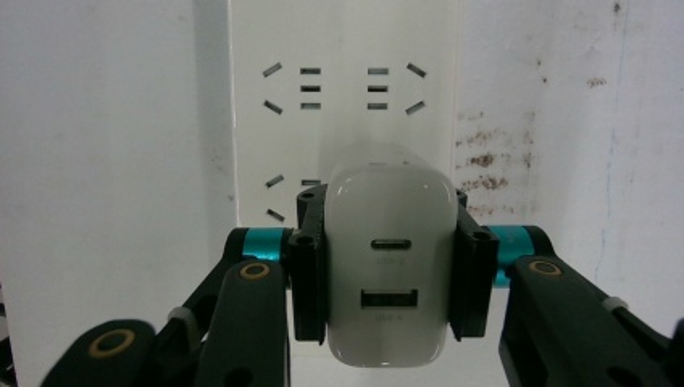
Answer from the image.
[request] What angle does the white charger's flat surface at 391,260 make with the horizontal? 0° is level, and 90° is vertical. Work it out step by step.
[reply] Normal (right, down, forward): x=0.00, y=0.21, z=-0.98
Up: x=-0.01, y=0.16, z=-0.99
Result: 3 degrees.
